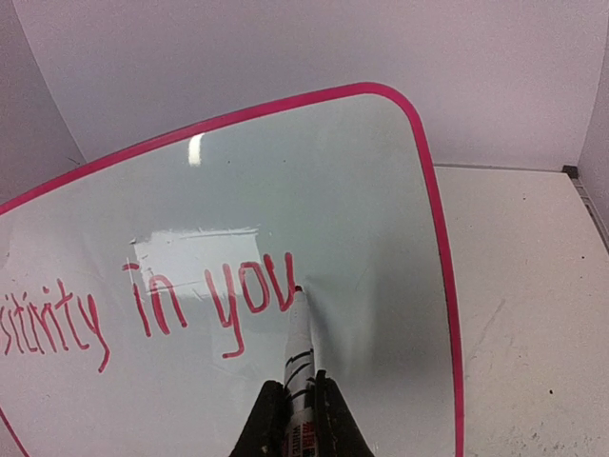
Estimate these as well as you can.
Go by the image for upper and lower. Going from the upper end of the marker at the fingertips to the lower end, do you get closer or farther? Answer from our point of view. Closer.
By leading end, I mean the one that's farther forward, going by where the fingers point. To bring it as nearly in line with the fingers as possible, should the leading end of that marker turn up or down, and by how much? Turn it 12 deg up.
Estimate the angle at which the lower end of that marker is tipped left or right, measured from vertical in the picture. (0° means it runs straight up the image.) 1 deg right.
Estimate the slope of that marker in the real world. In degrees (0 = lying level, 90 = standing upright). 27 deg.
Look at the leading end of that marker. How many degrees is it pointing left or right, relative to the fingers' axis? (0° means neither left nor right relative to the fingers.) 0 deg.
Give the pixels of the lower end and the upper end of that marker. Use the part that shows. (x=302, y=456) and (x=298, y=286)
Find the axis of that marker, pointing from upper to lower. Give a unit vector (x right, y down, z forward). (0.03, 0.25, -0.97)
